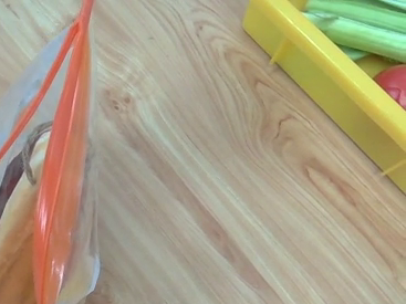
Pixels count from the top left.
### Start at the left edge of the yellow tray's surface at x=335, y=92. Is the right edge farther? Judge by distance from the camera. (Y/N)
N

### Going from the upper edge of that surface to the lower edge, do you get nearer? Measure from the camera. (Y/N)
N

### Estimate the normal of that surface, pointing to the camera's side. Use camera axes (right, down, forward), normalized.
[-0.77, 0.59, -0.24]

